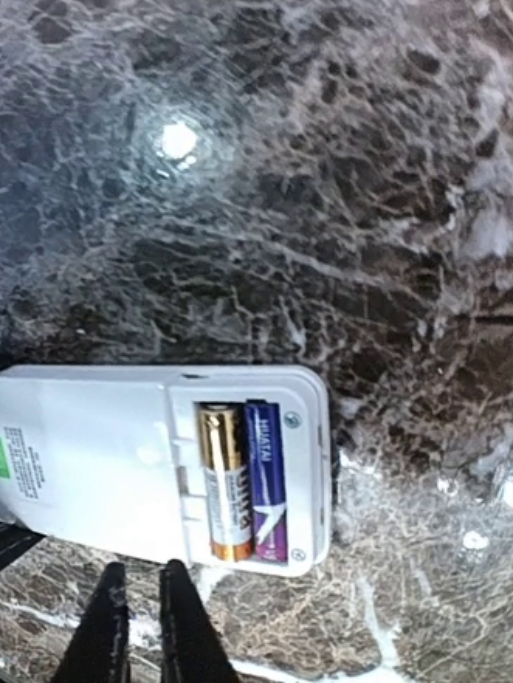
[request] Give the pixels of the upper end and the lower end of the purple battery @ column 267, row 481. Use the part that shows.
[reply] column 261, row 400 and column 272, row 562
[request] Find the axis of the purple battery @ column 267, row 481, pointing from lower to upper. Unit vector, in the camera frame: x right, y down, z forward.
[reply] [-0.10, -0.98, -0.20]
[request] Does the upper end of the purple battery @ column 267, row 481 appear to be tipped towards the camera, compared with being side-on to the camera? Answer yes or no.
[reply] yes
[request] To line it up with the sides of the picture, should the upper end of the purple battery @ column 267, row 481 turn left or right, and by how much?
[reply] turn it right by 4 degrees
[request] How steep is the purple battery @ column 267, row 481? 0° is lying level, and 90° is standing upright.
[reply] 1 degree
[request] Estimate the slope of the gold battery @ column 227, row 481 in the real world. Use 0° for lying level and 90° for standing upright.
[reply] 0 degrees
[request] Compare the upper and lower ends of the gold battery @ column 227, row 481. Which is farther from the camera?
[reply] lower
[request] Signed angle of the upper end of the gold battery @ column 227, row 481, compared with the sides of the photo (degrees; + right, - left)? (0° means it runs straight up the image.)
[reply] -6
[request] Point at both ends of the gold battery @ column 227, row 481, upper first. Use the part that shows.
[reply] column 218, row 402 and column 234, row 560
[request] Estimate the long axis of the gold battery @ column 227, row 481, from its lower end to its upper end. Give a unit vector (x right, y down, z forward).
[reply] [-0.11, -0.97, -0.20]
